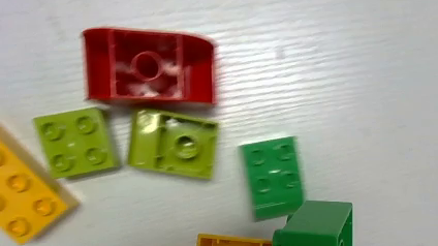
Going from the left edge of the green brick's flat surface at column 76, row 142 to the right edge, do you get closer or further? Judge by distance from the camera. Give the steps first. Normal (right, down, forward): (-0.13, 0.17, -0.98)
Result: Closer
